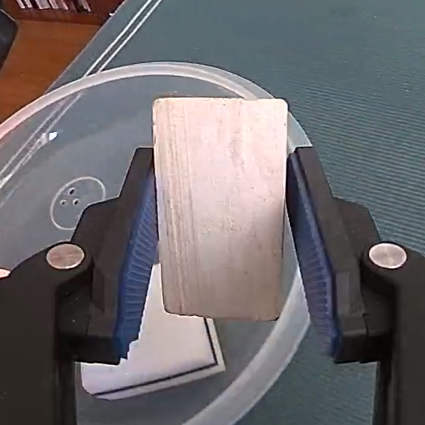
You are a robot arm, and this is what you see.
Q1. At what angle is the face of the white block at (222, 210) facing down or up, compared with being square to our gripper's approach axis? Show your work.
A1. Normal (right, down, forward): [-0.14, 0.34, -0.93]
Fingers: [0.01, -0.58, 0.82]
Result: 15° up

